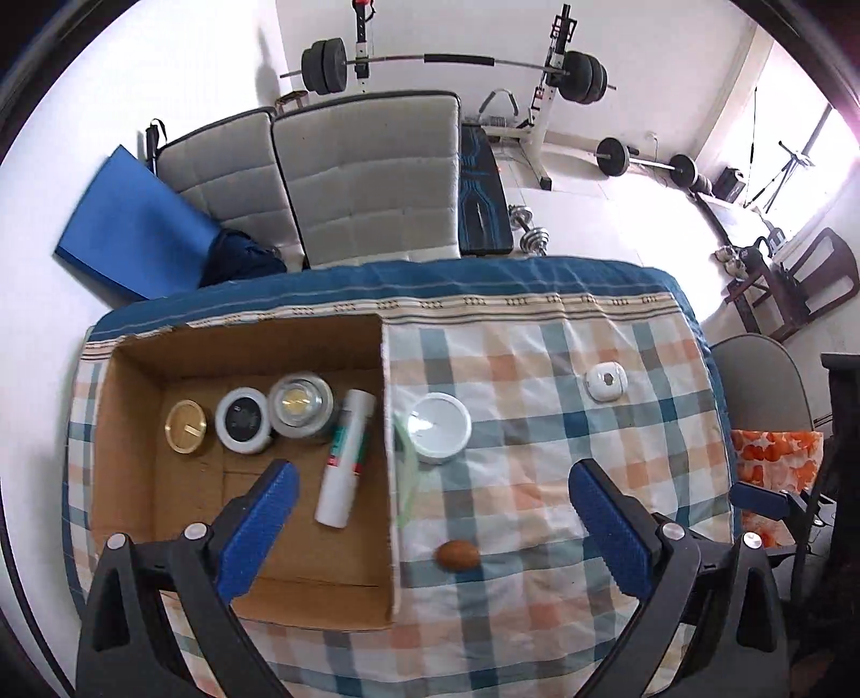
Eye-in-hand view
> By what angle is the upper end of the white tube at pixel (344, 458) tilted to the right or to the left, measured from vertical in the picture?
13 degrees right
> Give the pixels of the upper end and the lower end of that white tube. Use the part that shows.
(361, 390) and (329, 527)
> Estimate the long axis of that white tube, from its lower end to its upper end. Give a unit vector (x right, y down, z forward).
(0.20, -0.91, 0.37)
